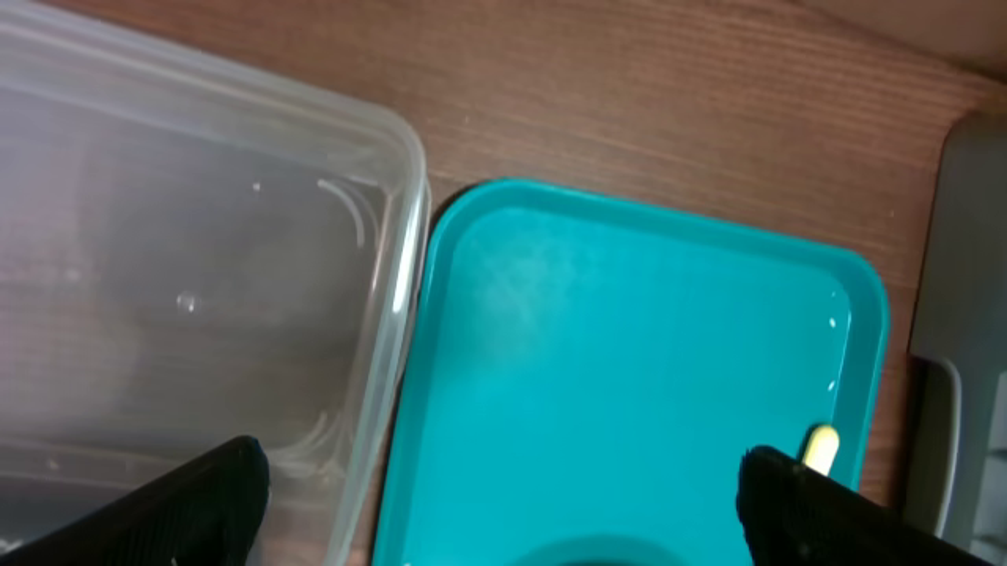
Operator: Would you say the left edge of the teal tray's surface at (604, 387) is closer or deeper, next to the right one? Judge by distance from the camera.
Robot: Closer
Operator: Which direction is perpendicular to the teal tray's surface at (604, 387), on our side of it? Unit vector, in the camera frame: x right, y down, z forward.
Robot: [0.21, 0.05, -0.98]
